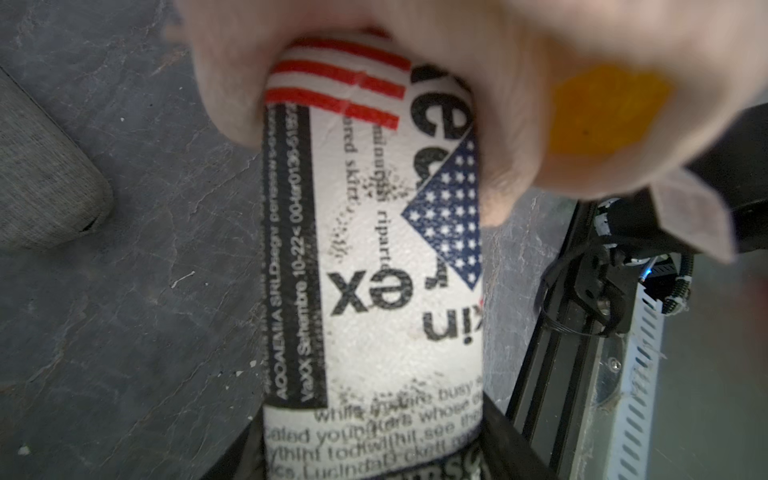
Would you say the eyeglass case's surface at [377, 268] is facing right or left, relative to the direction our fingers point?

right

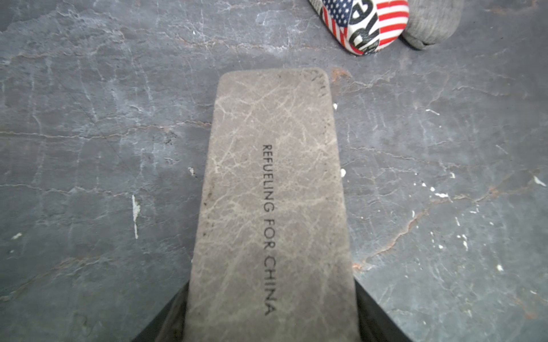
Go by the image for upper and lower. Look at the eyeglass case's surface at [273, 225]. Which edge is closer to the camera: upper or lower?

lower

